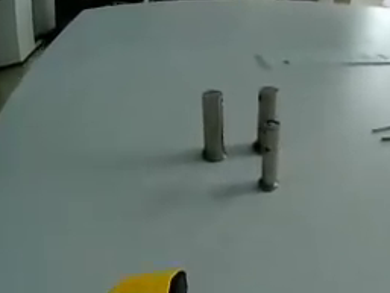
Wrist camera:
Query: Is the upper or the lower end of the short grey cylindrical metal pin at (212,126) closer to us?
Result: Upper.
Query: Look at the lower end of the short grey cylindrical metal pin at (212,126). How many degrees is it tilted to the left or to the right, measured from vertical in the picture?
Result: 2 deg right.
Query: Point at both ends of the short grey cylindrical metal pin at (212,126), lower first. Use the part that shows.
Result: (214,161) and (212,90)
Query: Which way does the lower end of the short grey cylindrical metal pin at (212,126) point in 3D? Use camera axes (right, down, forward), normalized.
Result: [0.08, 0.83, 0.56]
